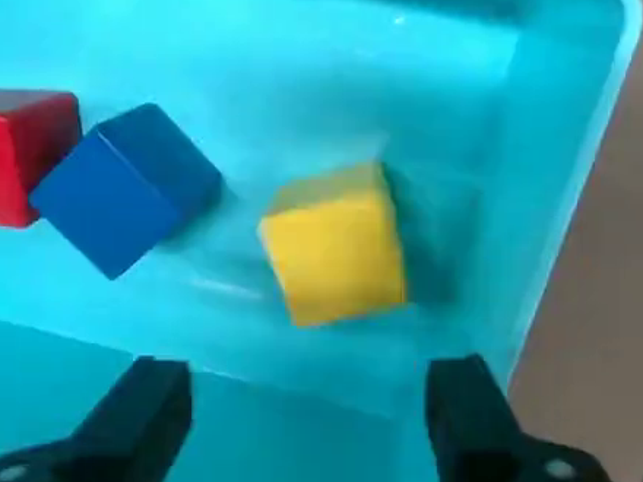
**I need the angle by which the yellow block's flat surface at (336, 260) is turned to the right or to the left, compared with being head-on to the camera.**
left by 9°

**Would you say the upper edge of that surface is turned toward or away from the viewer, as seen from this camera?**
toward

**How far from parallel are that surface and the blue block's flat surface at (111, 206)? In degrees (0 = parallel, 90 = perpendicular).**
9°

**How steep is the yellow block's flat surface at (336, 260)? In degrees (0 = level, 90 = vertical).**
1°

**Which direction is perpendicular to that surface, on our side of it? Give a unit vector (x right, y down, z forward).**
(-0.16, 0.43, -0.89)

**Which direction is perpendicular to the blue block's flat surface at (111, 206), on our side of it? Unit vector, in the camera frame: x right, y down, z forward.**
(-0.03, 0.36, -0.93)

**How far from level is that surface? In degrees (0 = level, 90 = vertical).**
8°

